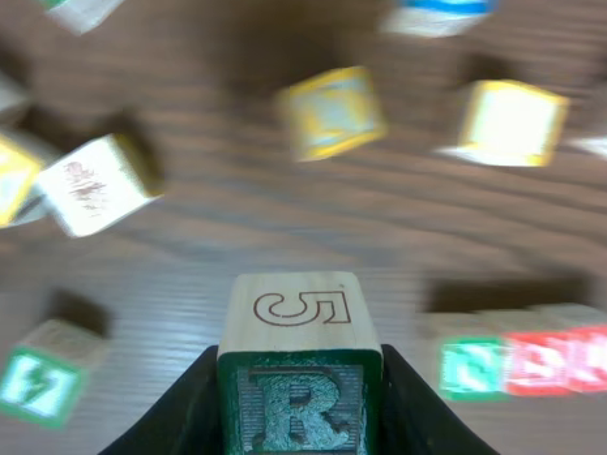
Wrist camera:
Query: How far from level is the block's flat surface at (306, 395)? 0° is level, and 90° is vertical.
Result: 5 degrees
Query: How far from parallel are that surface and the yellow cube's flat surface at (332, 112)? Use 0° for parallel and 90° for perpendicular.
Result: 5 degrees
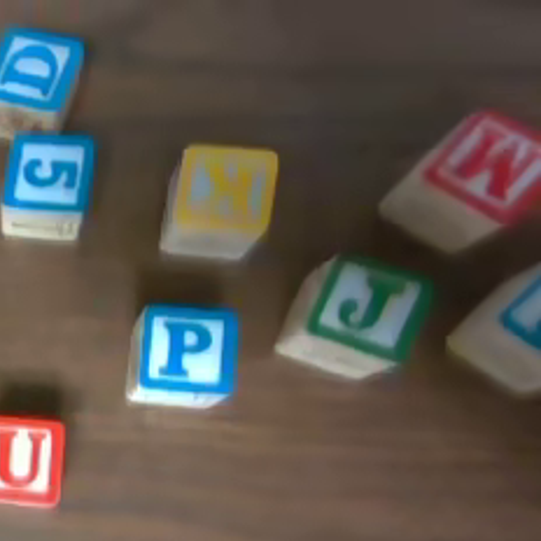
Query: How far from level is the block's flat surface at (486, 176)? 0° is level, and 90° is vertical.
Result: 2 degrees
